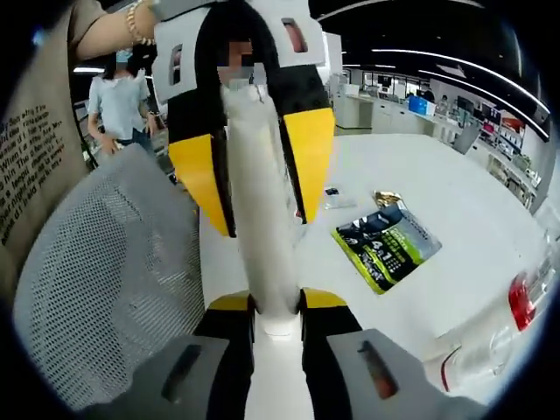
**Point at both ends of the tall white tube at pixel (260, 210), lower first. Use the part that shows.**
(283, 335) and (243, 84)

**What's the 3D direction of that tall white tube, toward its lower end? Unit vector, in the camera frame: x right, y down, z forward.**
x=0.11, y=0.94, z=0.34

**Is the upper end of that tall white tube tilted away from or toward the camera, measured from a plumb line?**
Away.

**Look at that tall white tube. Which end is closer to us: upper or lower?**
Upper.

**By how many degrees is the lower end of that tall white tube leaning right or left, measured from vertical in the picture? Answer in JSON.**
{"direction": "right", "degrees": 9}

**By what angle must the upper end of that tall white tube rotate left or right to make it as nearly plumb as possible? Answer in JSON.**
{"turn": "none", "degrees": 0}

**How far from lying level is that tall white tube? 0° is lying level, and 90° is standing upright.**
71°.

